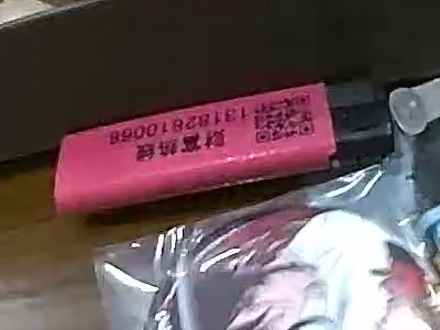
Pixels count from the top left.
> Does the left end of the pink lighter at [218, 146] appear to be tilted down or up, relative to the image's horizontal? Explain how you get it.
Ends: left [50, 180]; right [389, 115]
Result: Down.
